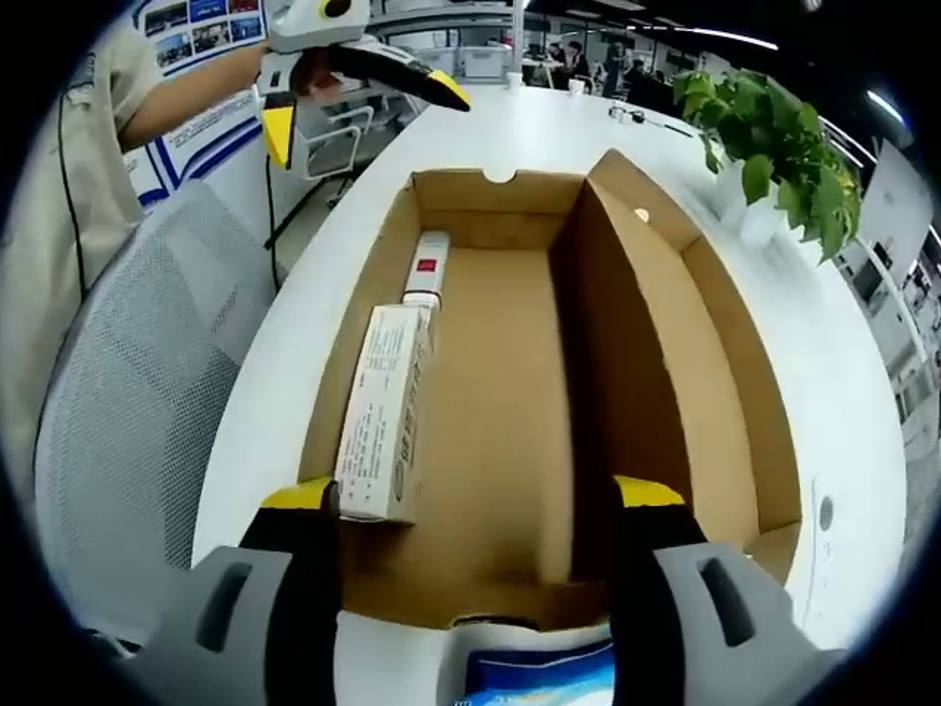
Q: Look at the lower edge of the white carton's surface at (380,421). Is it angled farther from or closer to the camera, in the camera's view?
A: closer to the camera
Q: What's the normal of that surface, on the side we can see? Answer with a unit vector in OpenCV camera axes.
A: [0.00, -0.54, -0.84]
